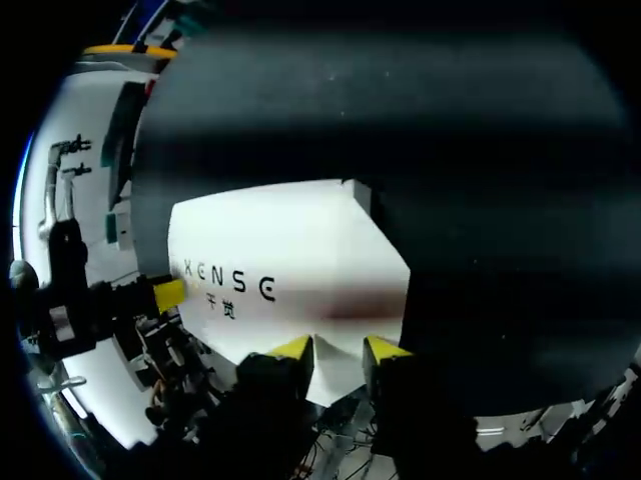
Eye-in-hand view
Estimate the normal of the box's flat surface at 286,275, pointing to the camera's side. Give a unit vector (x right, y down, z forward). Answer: x=-0.43, y=0.09, z=-0.90
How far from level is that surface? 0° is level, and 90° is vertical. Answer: 3°
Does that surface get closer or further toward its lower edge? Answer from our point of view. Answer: further
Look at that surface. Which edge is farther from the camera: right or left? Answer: the left edge
